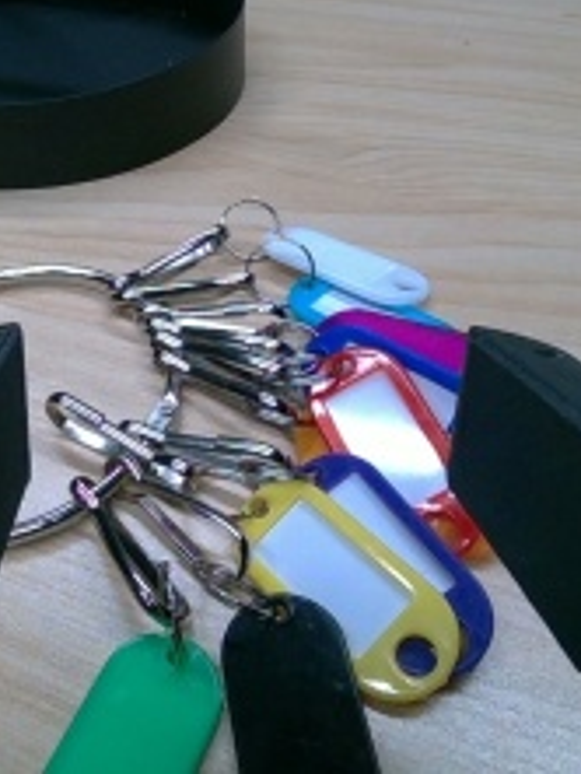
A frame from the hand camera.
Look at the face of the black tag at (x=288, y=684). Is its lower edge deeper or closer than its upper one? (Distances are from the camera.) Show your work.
Normal (right, down, forward): x=-0.01, y=-0.63, z=-0.78
Result: closer
